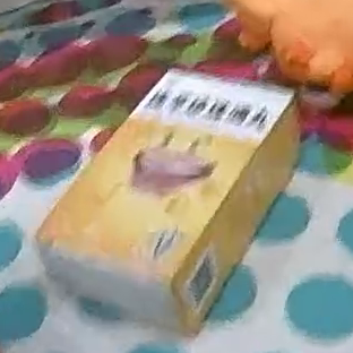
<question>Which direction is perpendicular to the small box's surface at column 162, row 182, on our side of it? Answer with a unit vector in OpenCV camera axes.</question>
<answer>[-0.20, -0.70, -0.68]</answer>
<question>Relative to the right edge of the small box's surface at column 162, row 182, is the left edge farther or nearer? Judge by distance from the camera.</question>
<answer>farther</answer>
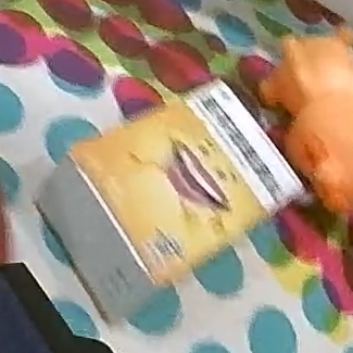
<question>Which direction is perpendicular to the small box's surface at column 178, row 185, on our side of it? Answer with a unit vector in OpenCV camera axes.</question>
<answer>[0.48, -0.55, -0.68]</answer>
